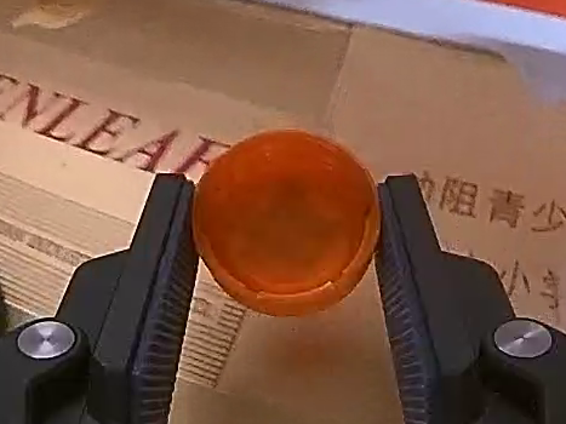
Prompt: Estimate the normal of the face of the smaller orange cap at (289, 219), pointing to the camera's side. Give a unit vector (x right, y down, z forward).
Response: (-0.08, 0.04, -1.00)

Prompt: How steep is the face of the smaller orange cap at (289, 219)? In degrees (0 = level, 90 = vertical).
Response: 24°

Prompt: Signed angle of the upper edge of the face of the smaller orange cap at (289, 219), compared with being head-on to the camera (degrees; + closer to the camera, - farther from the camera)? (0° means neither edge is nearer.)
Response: 3

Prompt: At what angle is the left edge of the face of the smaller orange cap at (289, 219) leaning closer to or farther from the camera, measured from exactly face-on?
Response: 4° farther

